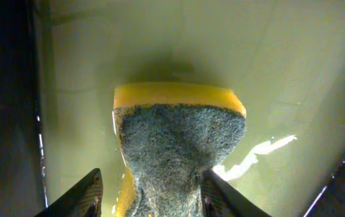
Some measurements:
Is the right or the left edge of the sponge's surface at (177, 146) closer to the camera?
the left edge

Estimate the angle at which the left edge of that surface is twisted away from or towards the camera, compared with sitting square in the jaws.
3 degrees towards the camera

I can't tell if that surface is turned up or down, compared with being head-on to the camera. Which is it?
down

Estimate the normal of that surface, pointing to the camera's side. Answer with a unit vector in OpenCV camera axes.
x=0.14, y=0.41, z=-0.90

